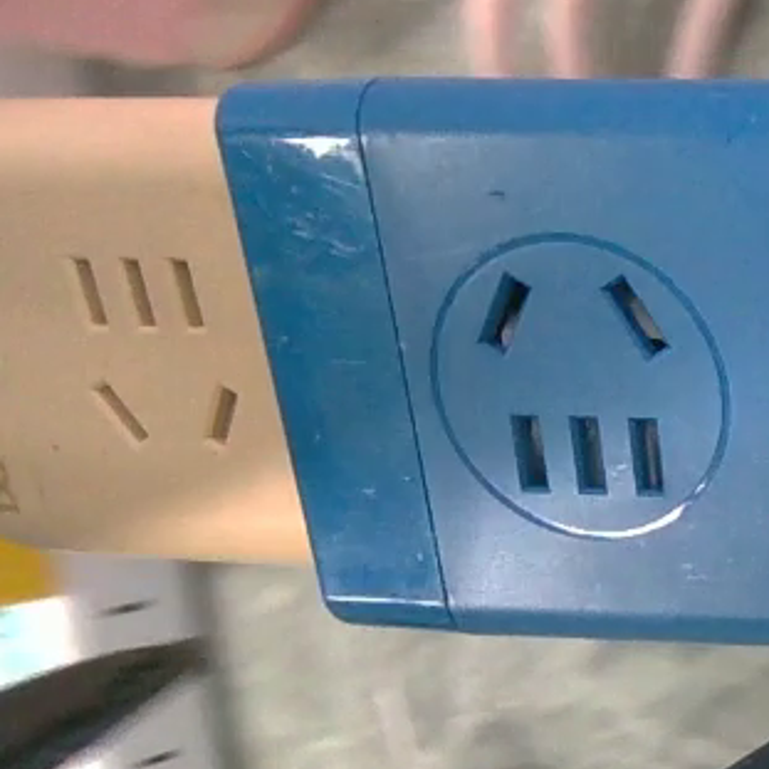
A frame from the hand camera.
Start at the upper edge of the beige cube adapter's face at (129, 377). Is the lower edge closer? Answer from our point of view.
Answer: No
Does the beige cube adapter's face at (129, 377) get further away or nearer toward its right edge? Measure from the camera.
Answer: Nearer
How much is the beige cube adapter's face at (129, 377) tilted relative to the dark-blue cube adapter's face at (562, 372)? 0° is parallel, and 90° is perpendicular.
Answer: 3°
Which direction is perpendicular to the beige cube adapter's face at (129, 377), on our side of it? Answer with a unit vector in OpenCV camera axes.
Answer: [-0.63, 0.18, -0.76]
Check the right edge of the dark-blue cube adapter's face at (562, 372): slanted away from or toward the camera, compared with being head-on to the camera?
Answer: Toward the camera
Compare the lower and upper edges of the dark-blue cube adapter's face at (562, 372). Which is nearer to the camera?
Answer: The upper edge
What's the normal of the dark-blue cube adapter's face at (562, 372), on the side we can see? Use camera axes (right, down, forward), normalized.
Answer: [-0.59, 0.20, -0.78]
